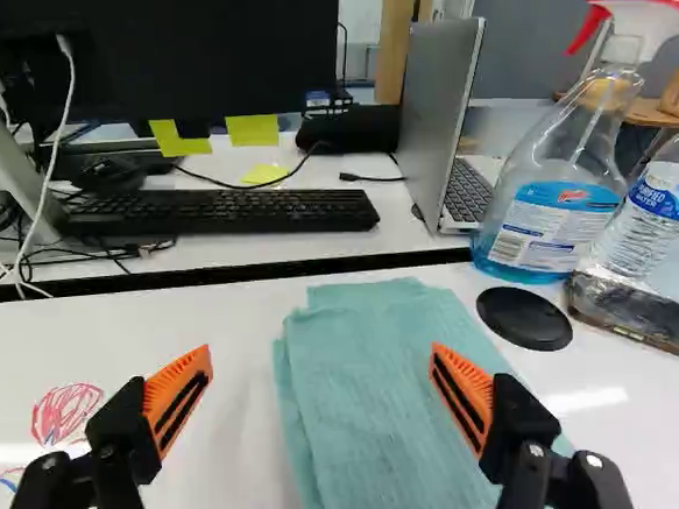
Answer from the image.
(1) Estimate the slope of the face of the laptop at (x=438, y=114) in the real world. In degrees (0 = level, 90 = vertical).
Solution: 85°
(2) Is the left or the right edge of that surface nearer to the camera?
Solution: the right edge
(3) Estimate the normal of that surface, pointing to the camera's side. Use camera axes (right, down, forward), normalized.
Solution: (-1.00, 0.05, -0.01)
